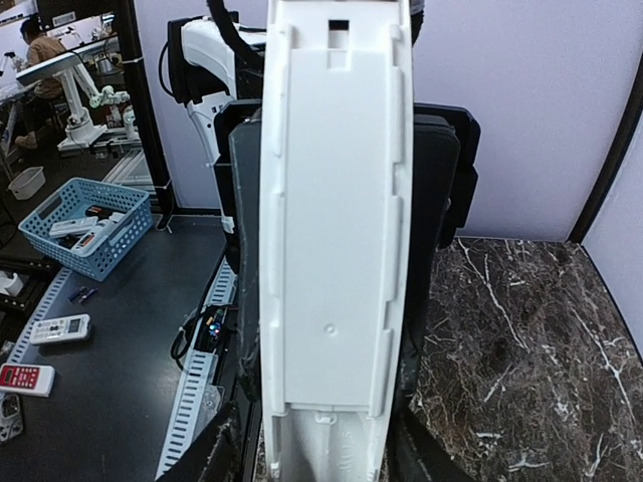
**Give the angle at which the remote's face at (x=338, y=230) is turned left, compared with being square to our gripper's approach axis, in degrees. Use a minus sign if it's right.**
2

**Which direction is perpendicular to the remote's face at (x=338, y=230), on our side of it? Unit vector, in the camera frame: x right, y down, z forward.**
[-0.01, 0.10, -0.99]

